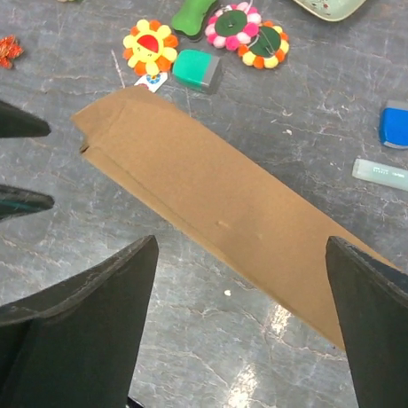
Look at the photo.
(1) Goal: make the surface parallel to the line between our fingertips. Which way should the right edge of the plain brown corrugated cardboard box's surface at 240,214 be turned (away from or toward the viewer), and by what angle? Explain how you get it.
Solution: Normal (right, down, forward): x=0.02, y=-0.26, z=-0.96
Line between the fingertips: x=0.99, y=-0.01, z=-0.11
Result: turn it 7° toward the viewer
